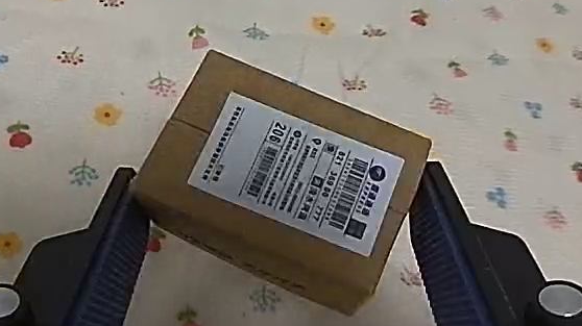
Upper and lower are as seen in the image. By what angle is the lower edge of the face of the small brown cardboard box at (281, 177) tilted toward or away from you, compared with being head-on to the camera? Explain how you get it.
Normal (right, down, forward): [0.12, -0.35, -0.93]
Result: toward by 19°
